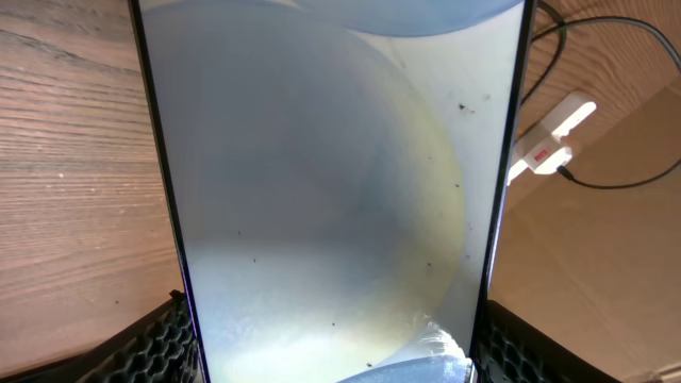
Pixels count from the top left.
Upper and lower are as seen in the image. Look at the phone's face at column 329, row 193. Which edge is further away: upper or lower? Lower.
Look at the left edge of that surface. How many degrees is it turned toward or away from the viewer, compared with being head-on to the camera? Toward by 2°.
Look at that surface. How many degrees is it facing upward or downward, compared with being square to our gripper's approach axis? Up by 9°.
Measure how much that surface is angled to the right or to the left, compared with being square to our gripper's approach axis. Right by 4°.
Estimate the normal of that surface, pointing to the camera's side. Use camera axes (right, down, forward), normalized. (0.07, 0.30, -0.95)
